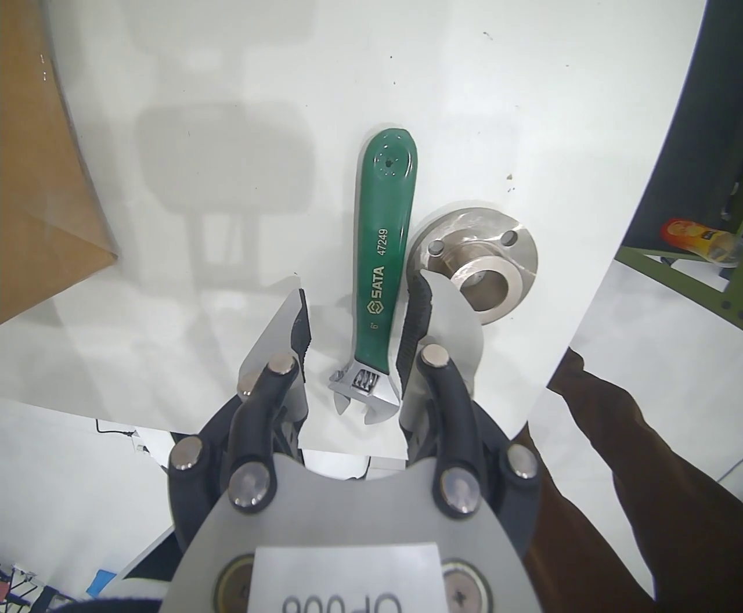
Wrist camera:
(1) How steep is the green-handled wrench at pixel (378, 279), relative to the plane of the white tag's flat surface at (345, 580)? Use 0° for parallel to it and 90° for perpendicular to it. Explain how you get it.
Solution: Ends: lower (363, 423); upper (391, 128)
Axis, upper to lower (right, down, forward): [-0.08, 0.87, 0.49]
Other normal: [0.02, -0.84, -0.55]
Result: 85 degrees
